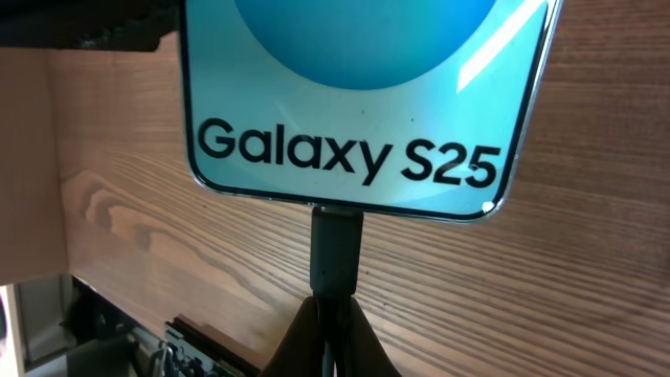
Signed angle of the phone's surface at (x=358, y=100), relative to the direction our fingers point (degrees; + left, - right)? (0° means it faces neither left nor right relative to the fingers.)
7

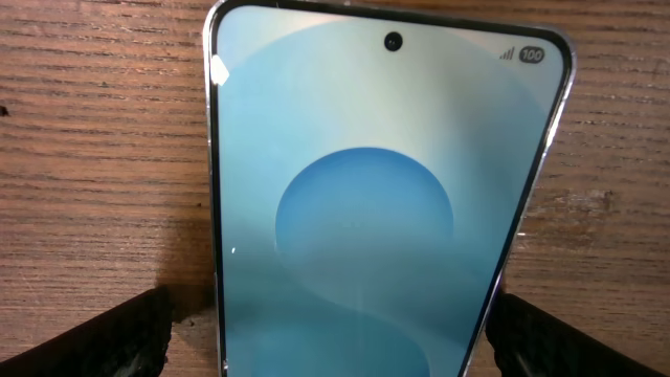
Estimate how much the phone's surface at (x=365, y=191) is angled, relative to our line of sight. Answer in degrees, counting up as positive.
-22

